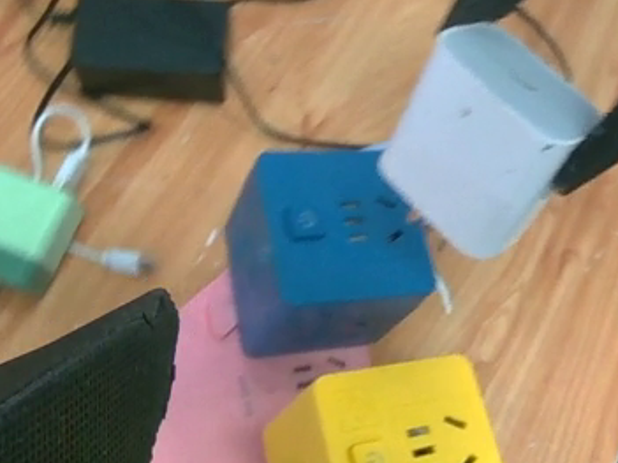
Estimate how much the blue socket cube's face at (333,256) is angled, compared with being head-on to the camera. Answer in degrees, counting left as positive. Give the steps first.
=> Normal (right, down, forward): (0.26, -0.43, -0.86)
Result: -18
